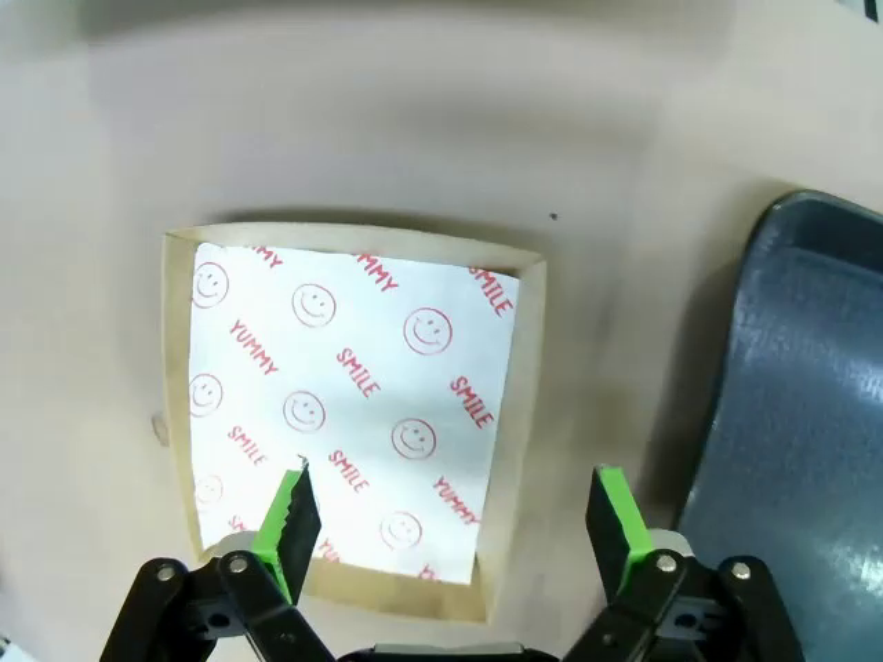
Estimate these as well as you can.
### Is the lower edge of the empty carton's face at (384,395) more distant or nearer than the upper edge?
more distant

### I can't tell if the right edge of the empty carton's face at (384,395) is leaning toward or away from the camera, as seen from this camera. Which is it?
toward

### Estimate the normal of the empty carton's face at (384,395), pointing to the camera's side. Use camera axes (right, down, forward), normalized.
(-0.11, 0.21, -0.97)

